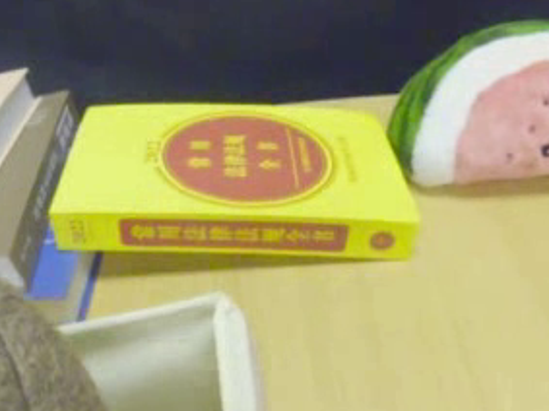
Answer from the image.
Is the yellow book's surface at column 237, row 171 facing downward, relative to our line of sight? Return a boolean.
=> False
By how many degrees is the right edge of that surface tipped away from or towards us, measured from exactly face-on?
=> Away by 4°
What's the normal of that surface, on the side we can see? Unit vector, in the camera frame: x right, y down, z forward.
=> x=0.09, y=-0.78, z=-0.62
